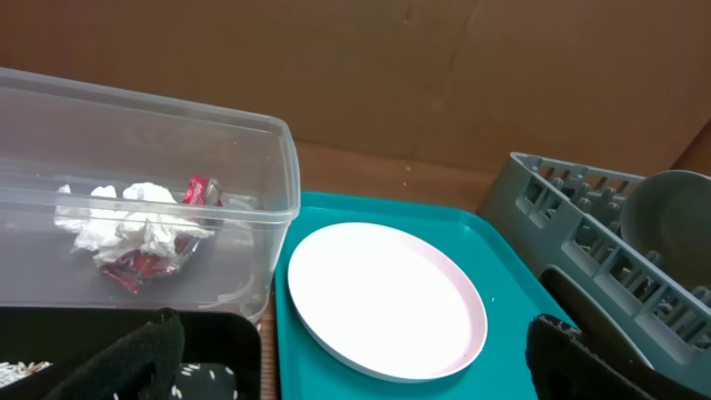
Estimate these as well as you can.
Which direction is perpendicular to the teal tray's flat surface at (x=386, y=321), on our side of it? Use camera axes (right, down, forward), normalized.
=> x=0.28, y=-0.83, z=-0.47
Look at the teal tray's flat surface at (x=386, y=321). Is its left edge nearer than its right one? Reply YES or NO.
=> YES
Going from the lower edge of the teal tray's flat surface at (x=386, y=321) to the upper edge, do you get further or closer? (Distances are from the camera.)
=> Further
